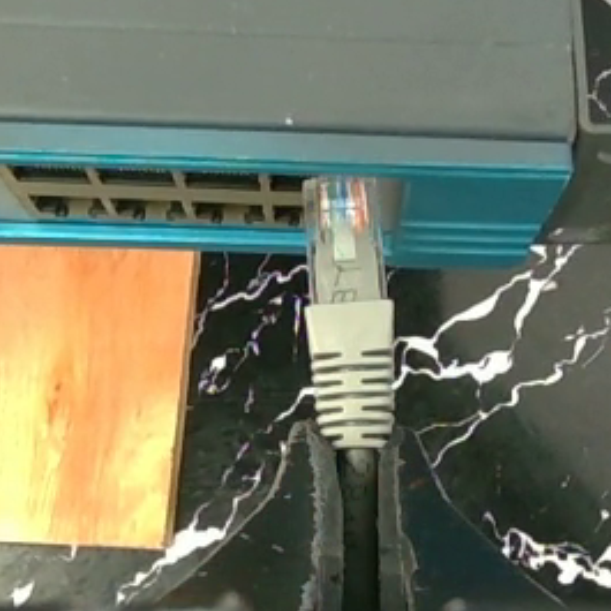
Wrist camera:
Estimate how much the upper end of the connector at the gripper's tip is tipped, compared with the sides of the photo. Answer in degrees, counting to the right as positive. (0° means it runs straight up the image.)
-4
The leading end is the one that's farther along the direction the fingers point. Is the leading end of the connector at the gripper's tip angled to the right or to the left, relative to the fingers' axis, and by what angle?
to the left by 5°
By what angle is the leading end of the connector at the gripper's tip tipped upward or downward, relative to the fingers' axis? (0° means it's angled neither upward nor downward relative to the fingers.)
upward by 24°
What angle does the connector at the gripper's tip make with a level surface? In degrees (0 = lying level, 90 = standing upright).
0°
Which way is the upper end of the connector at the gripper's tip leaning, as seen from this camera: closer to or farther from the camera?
farther from the camera
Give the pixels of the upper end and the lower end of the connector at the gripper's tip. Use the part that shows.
[339, 177] and [360, 450]
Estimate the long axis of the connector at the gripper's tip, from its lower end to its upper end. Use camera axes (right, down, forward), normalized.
x=-0.06, y=-0.95, z=0.32
